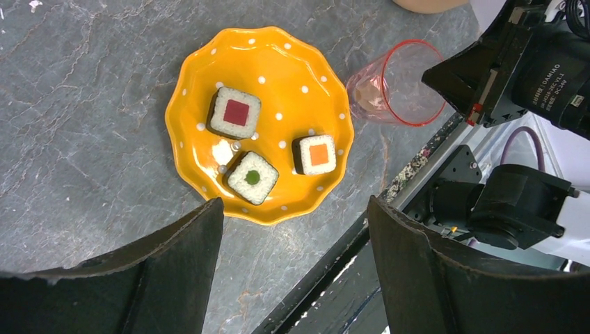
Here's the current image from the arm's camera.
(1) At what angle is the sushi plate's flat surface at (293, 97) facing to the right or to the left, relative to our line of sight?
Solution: 26° right
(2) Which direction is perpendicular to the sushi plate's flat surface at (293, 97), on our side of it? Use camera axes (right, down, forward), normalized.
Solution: (0.43, 0.02, -0.90)
